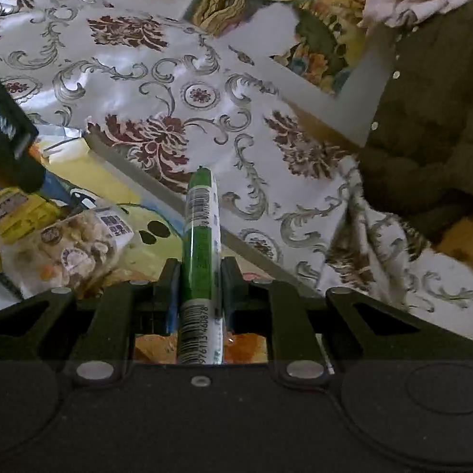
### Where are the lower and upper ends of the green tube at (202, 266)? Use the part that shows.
(200, 364) and (203, 167)

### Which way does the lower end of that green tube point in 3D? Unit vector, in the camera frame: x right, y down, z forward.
(0.06, 0.68, -0.73)

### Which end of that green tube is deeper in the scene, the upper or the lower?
upper

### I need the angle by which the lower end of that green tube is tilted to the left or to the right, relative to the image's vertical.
left by 1°

